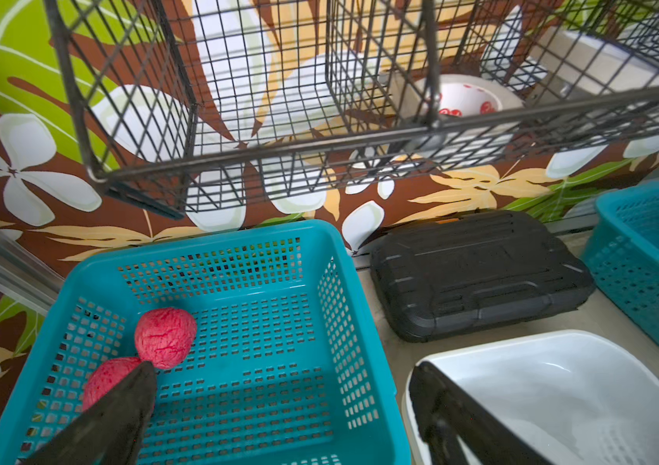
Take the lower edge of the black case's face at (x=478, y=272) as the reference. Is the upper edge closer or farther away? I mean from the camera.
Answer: farther away
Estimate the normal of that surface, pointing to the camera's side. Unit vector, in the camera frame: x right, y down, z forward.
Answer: x=0.05, y=-0.64, z=-0.77
